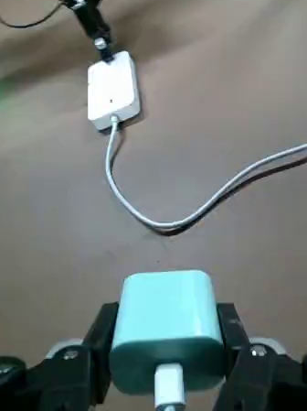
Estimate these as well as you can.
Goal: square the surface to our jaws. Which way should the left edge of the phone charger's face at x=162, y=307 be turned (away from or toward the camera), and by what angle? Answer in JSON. {"turn": "toward", "degrees": 2}
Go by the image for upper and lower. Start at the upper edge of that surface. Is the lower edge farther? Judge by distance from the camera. No
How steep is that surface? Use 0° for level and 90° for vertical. 34°
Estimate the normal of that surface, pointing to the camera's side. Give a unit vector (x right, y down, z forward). [-0.09, -0.90, -0.43]
